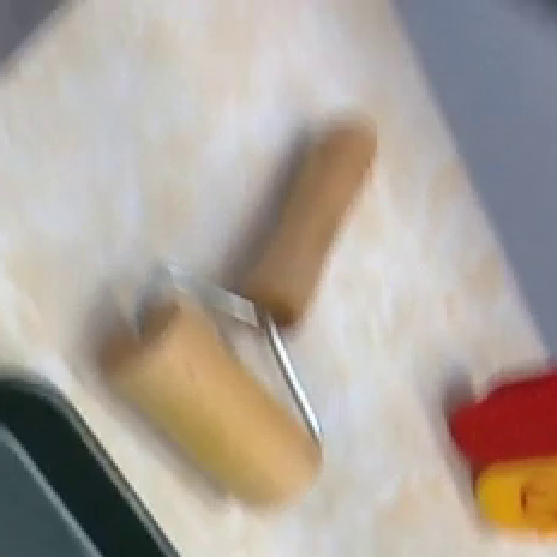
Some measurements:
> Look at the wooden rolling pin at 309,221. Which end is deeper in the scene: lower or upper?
the upper end
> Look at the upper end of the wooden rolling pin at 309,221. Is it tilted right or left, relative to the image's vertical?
right
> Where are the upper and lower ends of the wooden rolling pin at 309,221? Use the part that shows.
358,117 and 264,318
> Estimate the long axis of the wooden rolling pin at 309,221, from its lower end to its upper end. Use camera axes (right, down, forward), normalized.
x=0.29, y=-0.71, z=0.65
